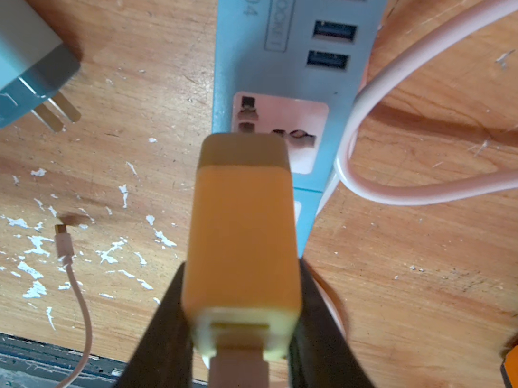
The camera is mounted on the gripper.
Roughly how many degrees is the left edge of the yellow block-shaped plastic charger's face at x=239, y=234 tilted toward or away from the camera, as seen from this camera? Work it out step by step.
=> Normal (right, down, forward): x=-0.02, y=-0.41, z=-0.91
Result: 4 degrees away
